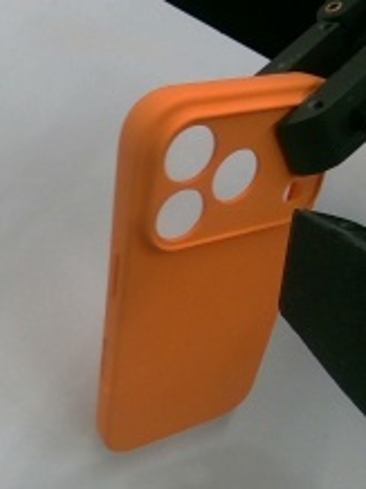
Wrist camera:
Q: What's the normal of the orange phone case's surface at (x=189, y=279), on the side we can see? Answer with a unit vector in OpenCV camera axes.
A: x=0.55, y=0.52, z=-0.65
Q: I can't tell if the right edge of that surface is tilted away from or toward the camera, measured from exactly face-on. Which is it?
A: away
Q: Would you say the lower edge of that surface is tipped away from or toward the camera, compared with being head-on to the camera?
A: away
